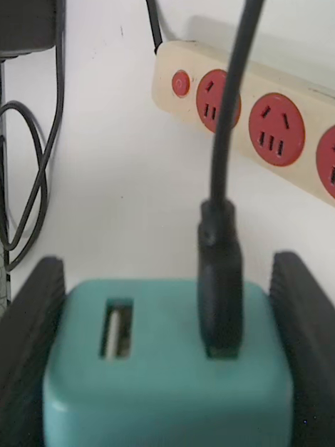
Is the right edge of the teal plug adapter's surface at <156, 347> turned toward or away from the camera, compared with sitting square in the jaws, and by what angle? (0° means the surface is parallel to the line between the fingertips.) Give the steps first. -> Normal (right, down, forward): [-0.01, -0.81, -0.59]
Line between the fingertips: [1.00, 0.01, 0.00]
Result: 1 degree toward the camera.
